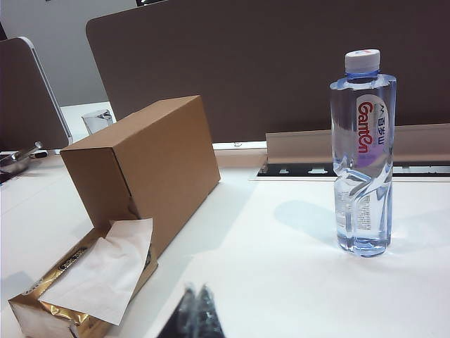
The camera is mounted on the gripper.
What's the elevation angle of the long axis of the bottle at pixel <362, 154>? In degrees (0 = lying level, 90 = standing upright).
88 degrees
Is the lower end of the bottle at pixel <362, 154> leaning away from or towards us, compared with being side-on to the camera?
away
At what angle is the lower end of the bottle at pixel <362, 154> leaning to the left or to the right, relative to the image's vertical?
right by 2 degrees
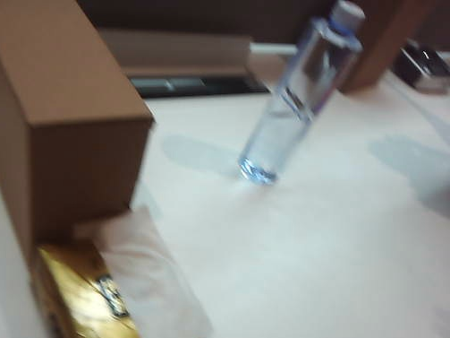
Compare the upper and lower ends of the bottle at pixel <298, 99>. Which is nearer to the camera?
upper
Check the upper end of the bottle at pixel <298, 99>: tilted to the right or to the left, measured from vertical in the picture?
right
